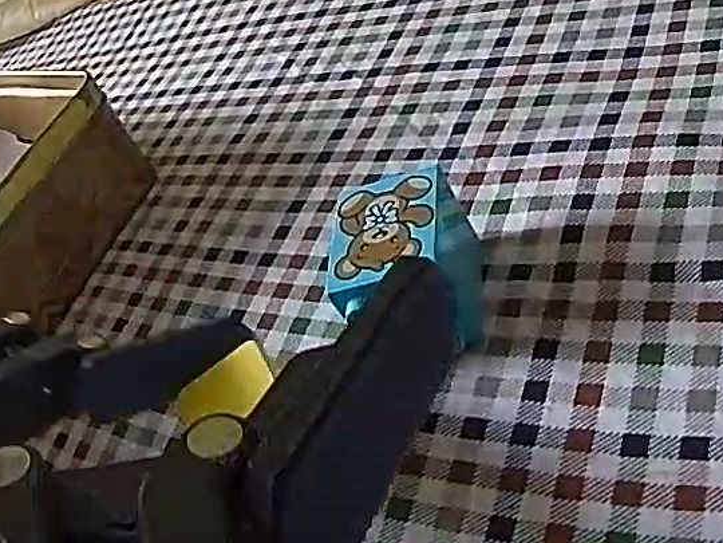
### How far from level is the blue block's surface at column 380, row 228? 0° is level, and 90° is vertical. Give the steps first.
Normal (right, down, forward): x=-0.46, y=-0.63, z=-0.62
Up: x=-0.47, y=-0.62, z=-0.63
Result: 1°

